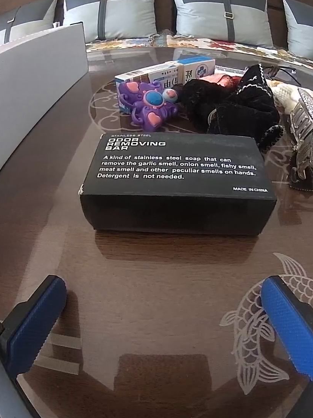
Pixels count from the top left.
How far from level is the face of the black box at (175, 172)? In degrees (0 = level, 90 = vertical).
2°
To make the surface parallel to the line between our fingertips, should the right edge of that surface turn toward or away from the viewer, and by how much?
turn it away from the viewer by 2°
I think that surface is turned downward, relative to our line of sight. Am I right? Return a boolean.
false
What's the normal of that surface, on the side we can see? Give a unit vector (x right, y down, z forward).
x=-0.03, y=-0.62, z=-0.78
